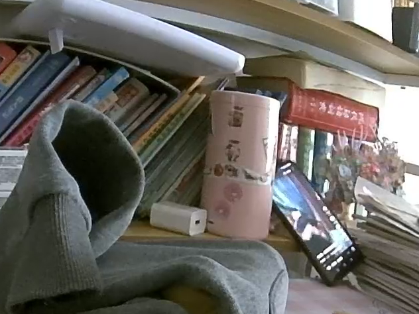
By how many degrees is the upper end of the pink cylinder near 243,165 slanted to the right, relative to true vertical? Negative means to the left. 1
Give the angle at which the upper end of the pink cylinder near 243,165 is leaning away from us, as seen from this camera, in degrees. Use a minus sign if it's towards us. -1
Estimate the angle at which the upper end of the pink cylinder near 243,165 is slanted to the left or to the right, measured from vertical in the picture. 7° to the right
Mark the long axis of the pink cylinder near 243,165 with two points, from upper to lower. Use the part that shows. 250,93 and 232,237
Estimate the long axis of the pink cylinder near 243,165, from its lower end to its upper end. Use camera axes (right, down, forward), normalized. [0.15, -0.99, -0.01]
